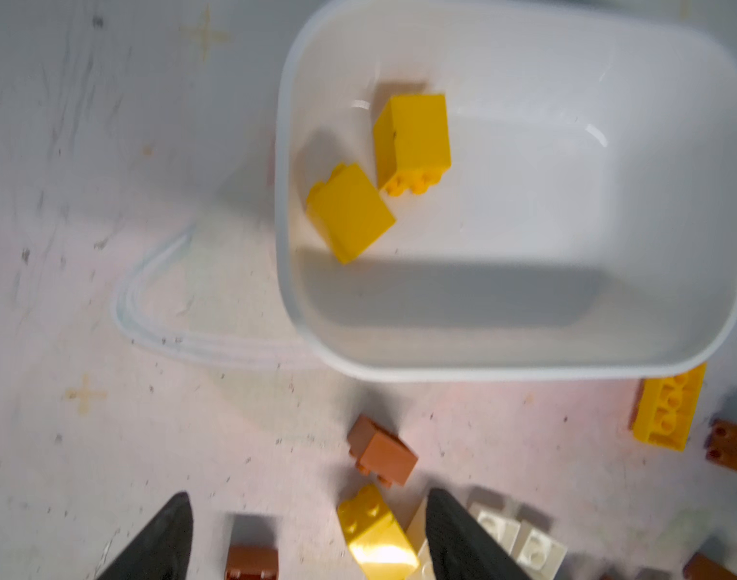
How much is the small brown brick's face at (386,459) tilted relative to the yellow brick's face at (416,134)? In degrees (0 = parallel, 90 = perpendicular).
2 degrees.
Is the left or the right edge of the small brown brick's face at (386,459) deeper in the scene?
The right edge.
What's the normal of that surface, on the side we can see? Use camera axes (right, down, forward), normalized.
(0.28, -0.02, -0.96)
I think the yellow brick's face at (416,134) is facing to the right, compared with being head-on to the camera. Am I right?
Yes.
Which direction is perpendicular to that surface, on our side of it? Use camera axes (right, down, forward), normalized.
(0.30, -0.03, -0.95)
